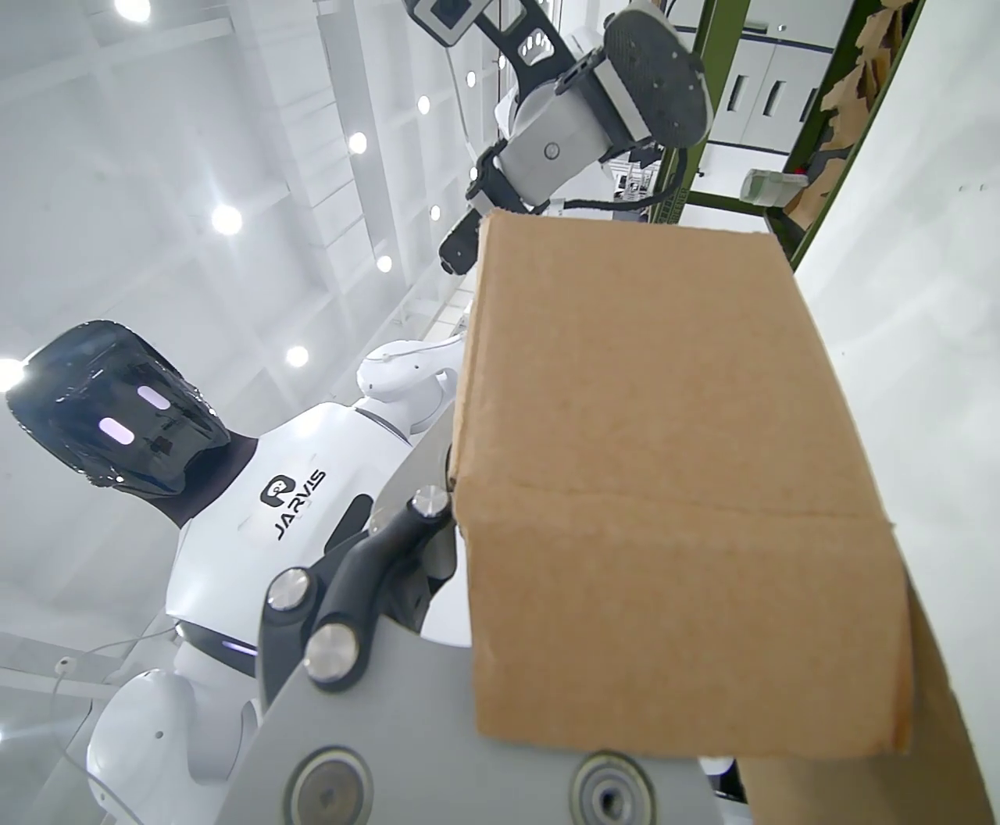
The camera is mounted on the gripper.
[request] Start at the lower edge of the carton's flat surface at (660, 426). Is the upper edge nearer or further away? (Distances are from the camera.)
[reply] Further away.
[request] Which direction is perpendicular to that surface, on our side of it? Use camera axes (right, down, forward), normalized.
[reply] x=0.00, y=-0.51, z=-0.86
